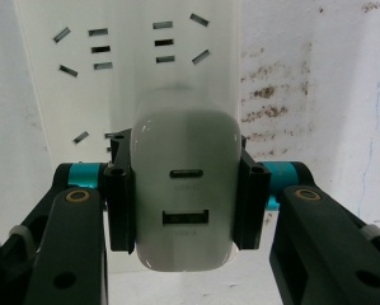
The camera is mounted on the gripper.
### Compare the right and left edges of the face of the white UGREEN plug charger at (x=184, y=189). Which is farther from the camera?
right

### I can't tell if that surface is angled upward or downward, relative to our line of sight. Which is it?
down

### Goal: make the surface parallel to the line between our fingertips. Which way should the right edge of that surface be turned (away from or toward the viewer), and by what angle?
turn it toward the viewer by 1 degree

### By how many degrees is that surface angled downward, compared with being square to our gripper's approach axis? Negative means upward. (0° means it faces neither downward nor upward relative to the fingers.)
-3

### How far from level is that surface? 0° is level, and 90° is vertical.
5 degrees

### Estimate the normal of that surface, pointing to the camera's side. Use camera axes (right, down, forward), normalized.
(0.16, 0.26, -0.95)

